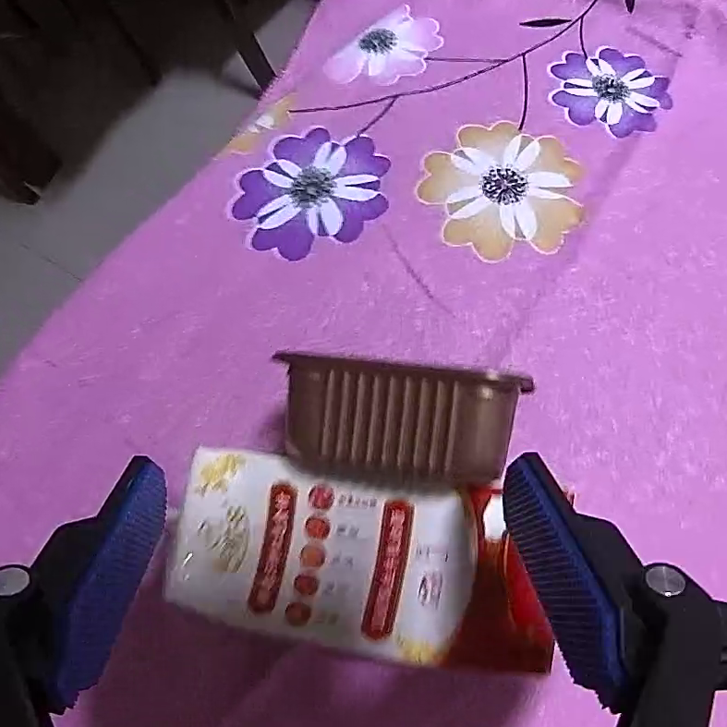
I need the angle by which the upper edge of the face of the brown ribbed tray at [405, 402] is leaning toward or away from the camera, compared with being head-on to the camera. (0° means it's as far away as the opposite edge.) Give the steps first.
Normal (right, down, forward): x=-0.27, y=0.09, z=-0.96
Result: toward the camera by 9 degrees
